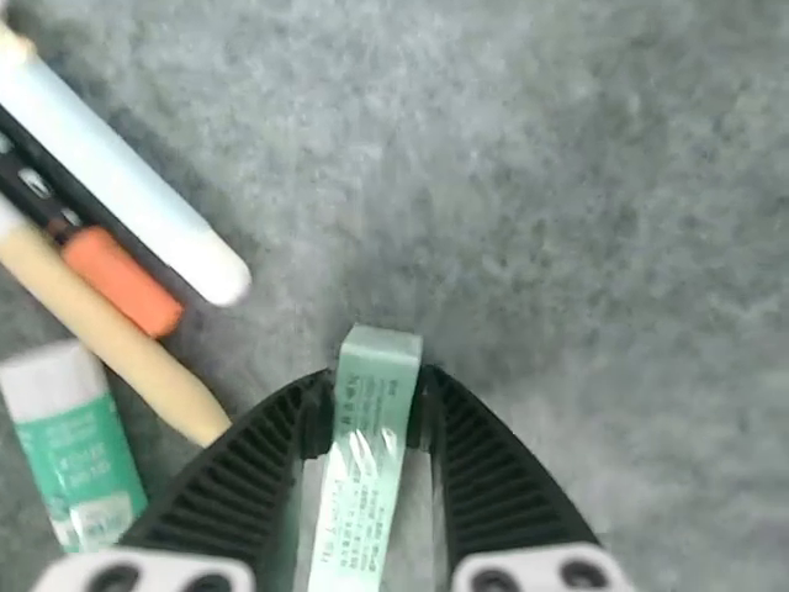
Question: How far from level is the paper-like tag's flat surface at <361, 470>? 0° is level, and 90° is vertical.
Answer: 4°

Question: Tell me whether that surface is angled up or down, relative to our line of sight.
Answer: down

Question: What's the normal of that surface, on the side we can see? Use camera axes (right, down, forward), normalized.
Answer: [-0.07, 0.22, -0.97]

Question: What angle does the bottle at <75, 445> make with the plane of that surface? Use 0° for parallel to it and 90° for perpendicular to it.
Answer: 4°

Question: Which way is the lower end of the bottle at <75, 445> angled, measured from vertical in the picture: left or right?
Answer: right

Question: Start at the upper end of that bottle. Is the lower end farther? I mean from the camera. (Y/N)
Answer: Y

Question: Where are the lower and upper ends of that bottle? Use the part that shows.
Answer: <106, 546> and <46, 345>

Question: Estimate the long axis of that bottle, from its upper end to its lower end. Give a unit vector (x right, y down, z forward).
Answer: [0.20, 0.97, 0.13]

